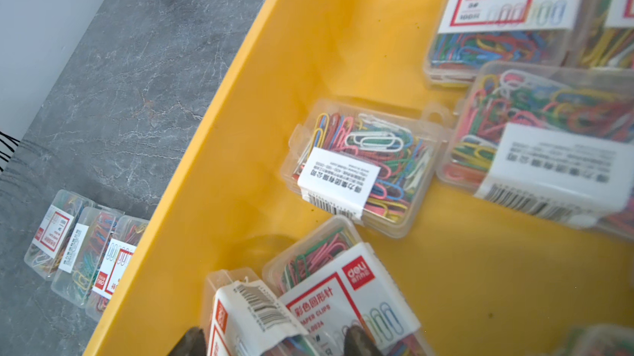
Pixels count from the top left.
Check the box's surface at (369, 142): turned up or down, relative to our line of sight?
up
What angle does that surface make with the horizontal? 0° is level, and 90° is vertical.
9 deg
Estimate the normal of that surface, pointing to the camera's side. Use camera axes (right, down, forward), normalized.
(-0.18, -0.49, -0.85)
